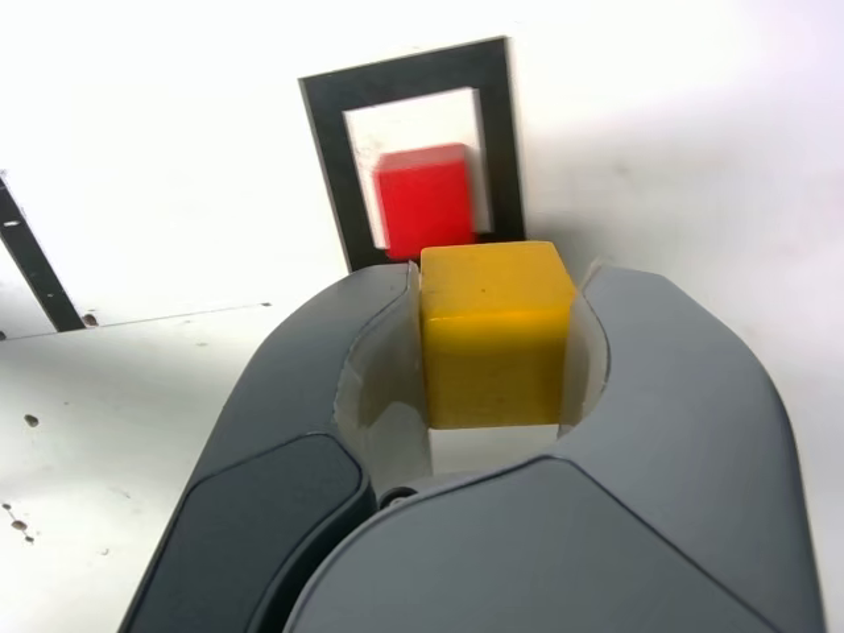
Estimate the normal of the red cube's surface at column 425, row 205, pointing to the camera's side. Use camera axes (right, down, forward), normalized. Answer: [-0.09, 0.46, -0.88]
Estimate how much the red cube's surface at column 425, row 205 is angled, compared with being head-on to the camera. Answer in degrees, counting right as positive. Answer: -5
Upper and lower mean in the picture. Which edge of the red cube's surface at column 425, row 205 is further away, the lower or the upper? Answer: lower
